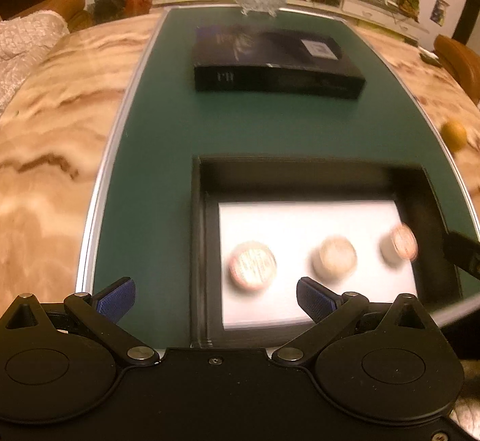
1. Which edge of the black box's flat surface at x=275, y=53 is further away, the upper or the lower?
The upper edge.
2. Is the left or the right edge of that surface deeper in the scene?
The right edge.
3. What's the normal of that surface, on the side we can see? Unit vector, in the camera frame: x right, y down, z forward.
[0.08, -0.41, -0.91]
